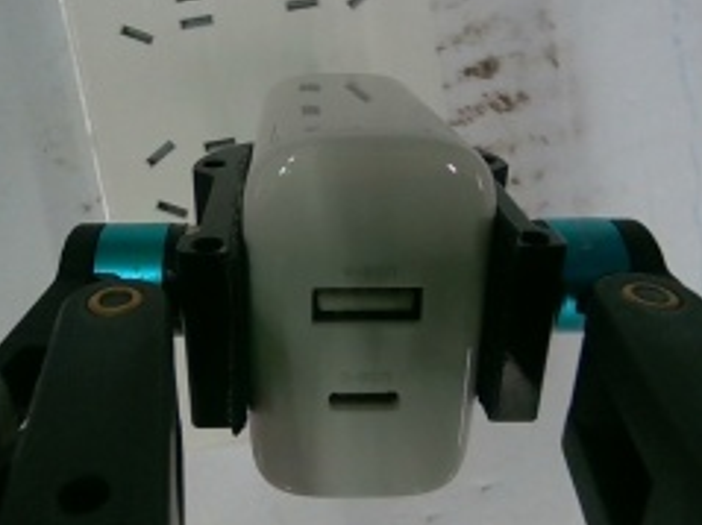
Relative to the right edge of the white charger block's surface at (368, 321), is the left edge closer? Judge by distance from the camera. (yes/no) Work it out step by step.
Normal (right, down, forward): x=0.11, y=0.40, z=-0.91
Result: yes
